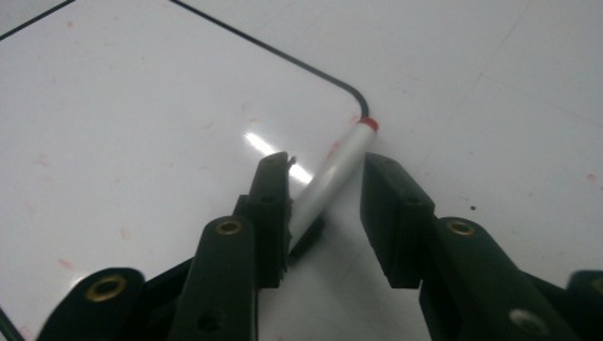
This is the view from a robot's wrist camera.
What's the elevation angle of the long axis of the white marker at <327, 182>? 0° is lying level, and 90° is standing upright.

2 degrees

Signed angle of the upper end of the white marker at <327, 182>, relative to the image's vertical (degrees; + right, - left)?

36

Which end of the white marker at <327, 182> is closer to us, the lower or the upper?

the lower end

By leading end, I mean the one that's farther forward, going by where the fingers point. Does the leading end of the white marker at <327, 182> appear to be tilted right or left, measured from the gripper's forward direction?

right

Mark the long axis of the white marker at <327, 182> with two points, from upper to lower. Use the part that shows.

<373, 119> and <282, 243>

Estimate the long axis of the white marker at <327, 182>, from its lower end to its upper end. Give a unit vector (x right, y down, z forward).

[0.57, -0.70, 0.43]

